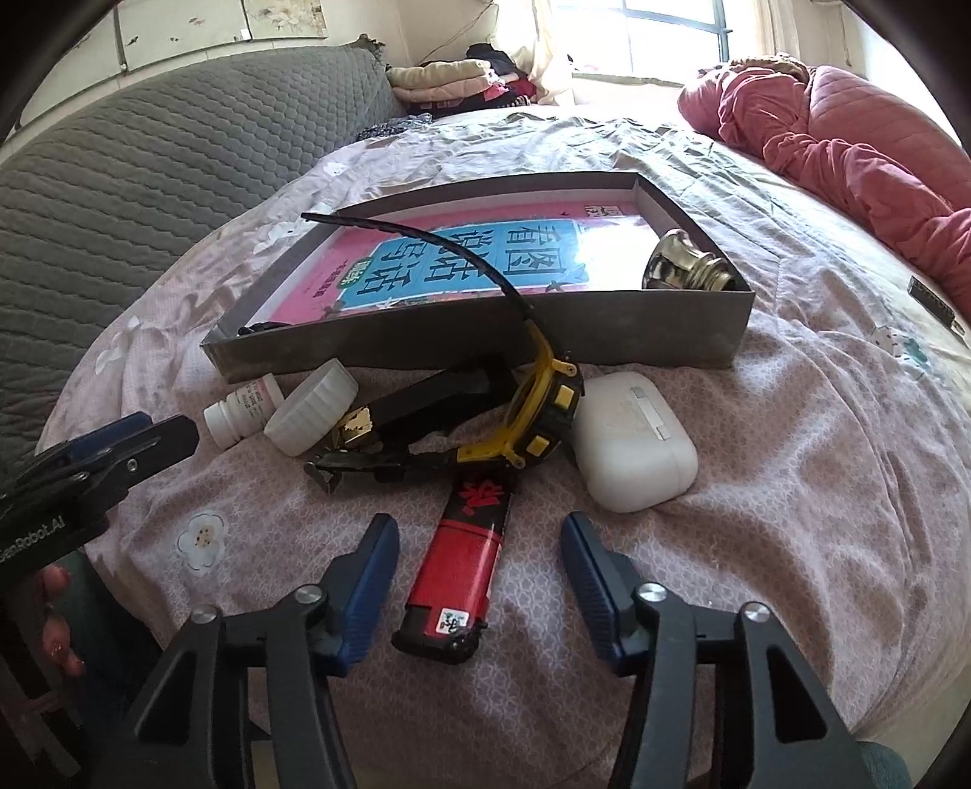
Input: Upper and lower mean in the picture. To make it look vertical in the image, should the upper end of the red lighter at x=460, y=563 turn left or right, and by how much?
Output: Turn it 15° left.
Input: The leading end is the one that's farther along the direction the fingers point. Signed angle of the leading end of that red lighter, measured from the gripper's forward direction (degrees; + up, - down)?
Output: 20
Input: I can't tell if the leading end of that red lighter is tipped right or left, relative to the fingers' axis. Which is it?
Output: Right.
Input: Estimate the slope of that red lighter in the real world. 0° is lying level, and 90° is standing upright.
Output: 19°.
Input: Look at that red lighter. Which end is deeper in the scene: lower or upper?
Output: Upper.
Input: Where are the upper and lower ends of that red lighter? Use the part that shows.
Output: x=487, y=464 and x=433, y=661
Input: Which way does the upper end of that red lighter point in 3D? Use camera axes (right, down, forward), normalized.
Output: [0.17, -0.49, 0.85]
